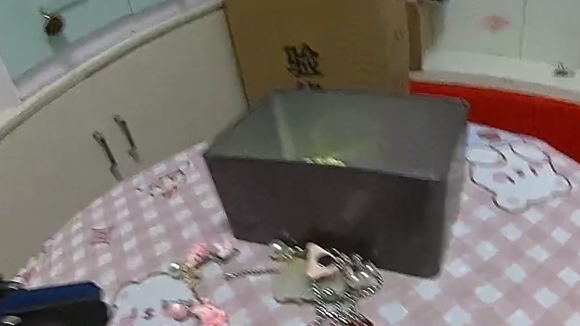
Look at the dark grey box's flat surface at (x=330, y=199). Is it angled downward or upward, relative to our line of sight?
downward
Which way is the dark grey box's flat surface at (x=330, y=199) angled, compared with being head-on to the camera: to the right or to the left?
to the left
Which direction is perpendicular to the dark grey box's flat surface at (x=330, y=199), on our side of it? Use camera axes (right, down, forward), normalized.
[-0.46, 0.53, -0.71]
